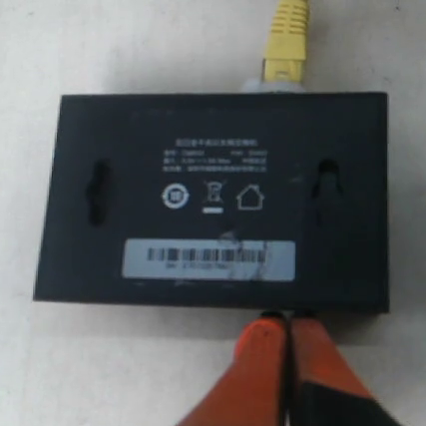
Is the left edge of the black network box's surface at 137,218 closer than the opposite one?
No.
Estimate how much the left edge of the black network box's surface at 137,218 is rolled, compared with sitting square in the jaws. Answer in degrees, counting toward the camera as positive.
-7
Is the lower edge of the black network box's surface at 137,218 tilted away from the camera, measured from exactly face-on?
No.
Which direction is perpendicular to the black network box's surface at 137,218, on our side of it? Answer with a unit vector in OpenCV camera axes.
(-0.26, -0.24, -0.94)
